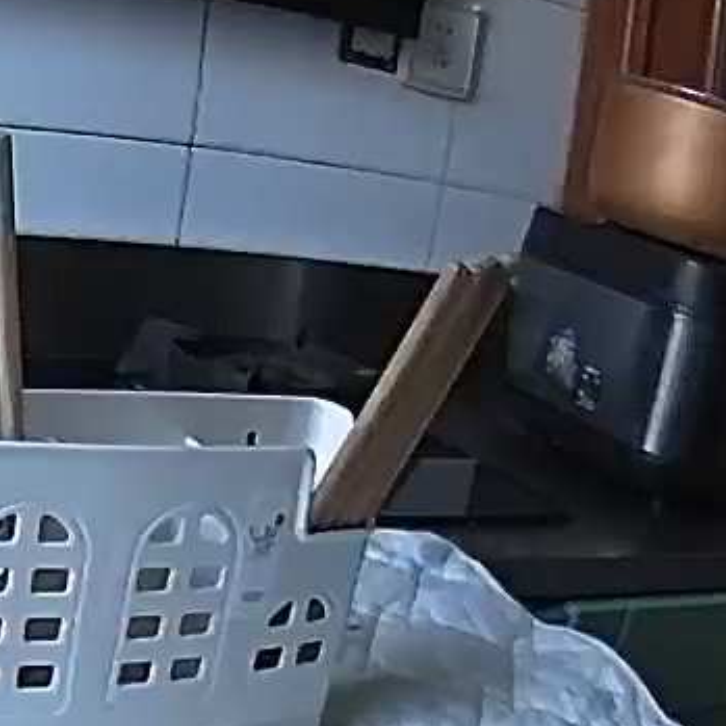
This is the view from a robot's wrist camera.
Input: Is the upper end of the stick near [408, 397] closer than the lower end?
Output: Yes.
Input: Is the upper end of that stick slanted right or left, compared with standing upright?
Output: Right.
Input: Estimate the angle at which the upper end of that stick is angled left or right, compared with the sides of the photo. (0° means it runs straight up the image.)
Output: 31° right.
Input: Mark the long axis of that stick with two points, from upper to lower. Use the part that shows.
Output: [491, 255] and [322, 537]
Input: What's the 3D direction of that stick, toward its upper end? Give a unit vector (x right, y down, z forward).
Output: (0.42, -0.74, -0.52)
